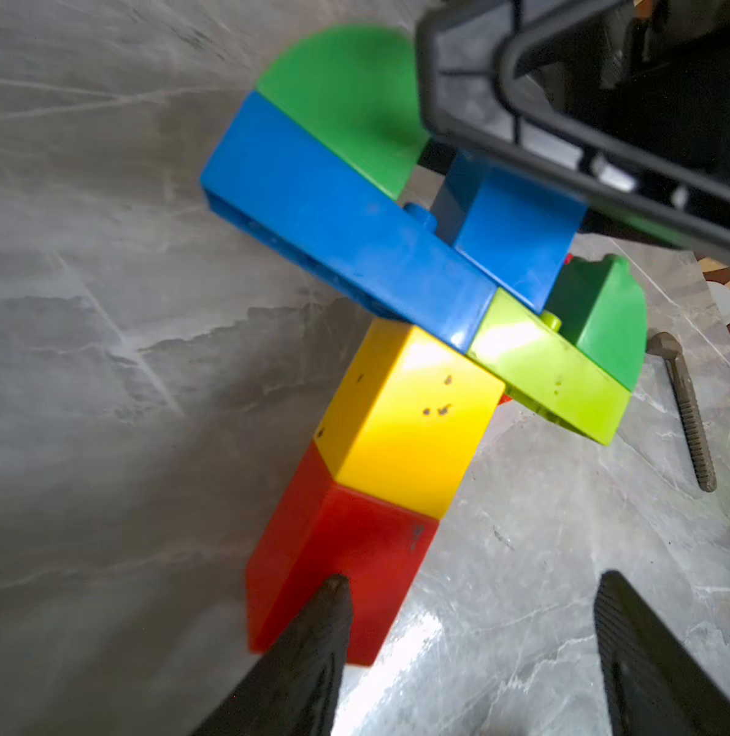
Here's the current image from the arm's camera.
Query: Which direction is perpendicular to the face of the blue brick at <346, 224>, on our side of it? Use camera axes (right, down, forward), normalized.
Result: x=0.11, y=0.07, z=-0.99
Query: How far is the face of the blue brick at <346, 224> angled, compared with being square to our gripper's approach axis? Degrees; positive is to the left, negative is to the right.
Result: -22
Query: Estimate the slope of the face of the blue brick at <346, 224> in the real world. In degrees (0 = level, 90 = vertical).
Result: 31°
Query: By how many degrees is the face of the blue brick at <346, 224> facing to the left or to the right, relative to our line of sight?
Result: 4° right
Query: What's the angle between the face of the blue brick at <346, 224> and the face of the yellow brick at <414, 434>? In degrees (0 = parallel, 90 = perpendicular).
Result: 8°
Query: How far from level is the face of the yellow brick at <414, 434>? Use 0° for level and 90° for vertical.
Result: 34°
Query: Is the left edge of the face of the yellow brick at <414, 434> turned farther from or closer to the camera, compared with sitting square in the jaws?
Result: closer
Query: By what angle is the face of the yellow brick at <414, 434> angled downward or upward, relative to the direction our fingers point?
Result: 15° up
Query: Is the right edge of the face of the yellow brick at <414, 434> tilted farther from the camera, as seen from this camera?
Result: yes
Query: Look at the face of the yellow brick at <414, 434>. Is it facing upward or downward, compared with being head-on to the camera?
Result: down
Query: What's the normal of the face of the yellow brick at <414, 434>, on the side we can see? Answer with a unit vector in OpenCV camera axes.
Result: x=0.16, y=0.19, z=-0.97
